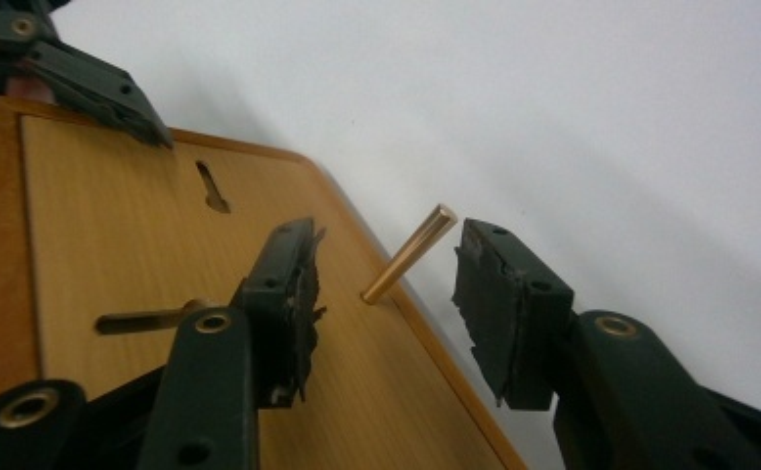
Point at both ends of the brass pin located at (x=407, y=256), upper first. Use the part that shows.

(x=450, y=210) and (x=365, y=301)

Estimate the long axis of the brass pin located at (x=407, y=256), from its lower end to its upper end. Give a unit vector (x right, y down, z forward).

[0.53, -0.63, -0.56]

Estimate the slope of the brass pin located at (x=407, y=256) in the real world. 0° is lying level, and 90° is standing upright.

43 degrees

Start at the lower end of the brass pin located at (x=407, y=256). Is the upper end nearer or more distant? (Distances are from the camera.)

Nearer

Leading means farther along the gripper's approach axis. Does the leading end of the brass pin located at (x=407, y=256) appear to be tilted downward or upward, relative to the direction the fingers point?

Down

